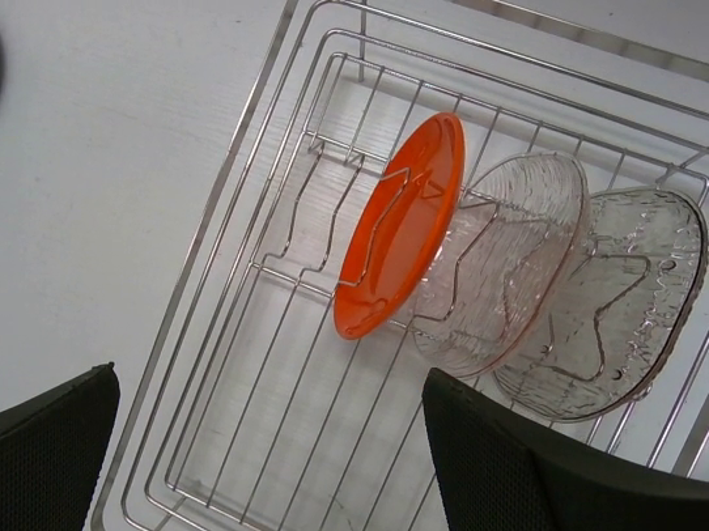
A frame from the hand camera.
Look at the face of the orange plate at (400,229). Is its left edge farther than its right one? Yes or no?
yes

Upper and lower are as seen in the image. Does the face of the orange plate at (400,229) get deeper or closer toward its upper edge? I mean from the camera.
deeper

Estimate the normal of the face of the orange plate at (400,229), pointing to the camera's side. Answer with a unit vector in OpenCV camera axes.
[-0.89, -0.37, -0.27]

